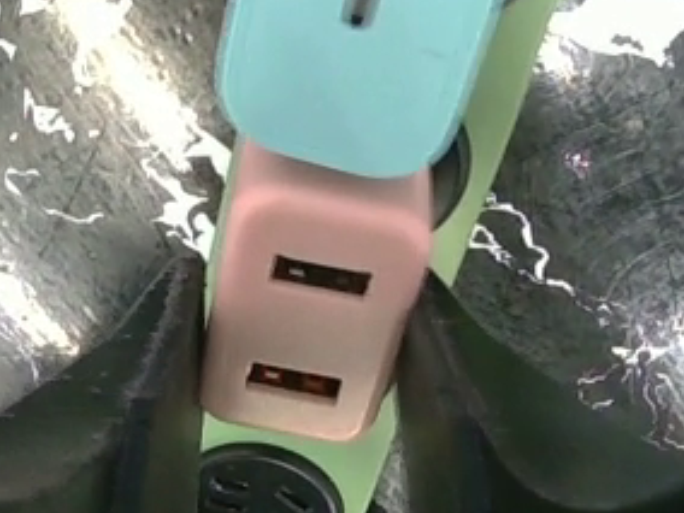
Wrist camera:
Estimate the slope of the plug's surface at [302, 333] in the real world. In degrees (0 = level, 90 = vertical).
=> 2°
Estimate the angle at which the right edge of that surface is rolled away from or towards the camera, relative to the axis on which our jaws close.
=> 4° towards
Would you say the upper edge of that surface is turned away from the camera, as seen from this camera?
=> no
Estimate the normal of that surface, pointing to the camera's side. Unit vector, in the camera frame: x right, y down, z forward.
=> [-0.04, 0.59, -0.81]
